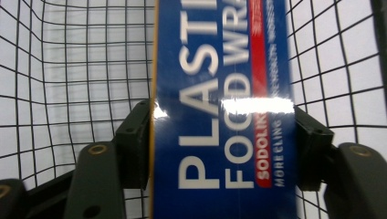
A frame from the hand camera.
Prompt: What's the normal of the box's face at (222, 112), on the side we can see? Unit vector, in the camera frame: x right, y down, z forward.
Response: [0.01, -0.17, -0.98]

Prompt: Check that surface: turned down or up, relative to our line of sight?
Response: Up

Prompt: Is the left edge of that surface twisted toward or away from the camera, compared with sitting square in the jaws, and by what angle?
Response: Toward by 1°

